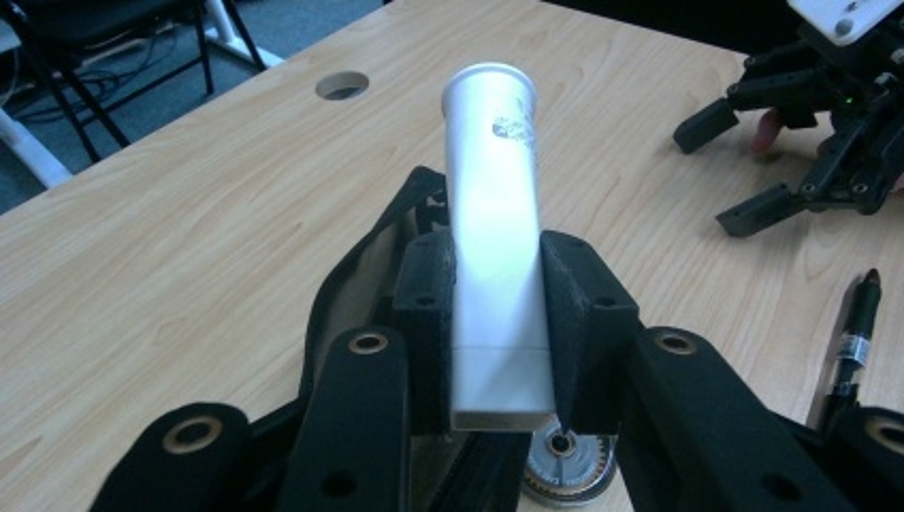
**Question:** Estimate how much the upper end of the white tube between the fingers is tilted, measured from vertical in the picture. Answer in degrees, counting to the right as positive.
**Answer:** -4

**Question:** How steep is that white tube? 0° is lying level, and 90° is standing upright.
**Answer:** 11 degrees

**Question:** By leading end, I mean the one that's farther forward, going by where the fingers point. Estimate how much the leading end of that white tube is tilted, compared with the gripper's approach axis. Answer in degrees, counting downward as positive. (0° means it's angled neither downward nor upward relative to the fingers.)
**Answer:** -44

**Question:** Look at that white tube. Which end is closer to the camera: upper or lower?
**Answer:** Lower

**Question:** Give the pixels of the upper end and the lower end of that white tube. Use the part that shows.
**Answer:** (482, 62) and (507, 432)

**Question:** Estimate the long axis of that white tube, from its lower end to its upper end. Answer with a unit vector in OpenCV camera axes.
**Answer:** x=-0.02, y=-0.88, z=0.47

